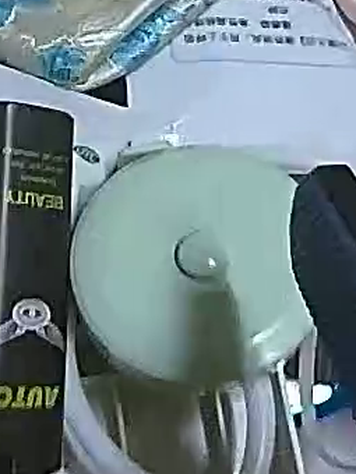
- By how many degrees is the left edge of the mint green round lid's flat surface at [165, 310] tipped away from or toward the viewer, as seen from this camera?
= toward by 1 degree
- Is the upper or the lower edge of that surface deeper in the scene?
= upper
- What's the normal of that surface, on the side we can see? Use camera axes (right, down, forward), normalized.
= x=0.03, y=-0.33, z=-0.94
